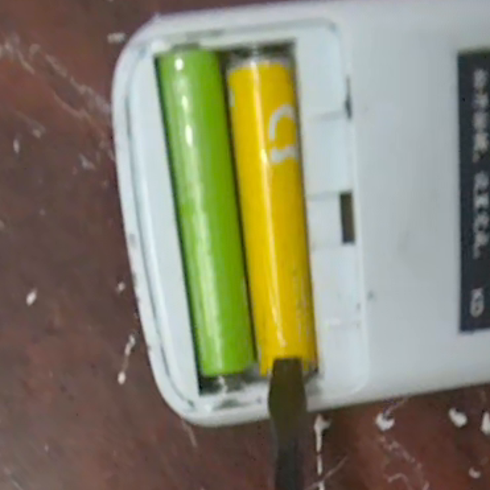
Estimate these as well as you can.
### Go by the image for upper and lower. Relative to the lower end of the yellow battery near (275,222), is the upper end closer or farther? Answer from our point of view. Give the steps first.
Ends: upper (261,52); lower (286,370)
Axis, lower to upper (right, down, forward): [-0.09, -0.99, 0.13]
Result: Farther.

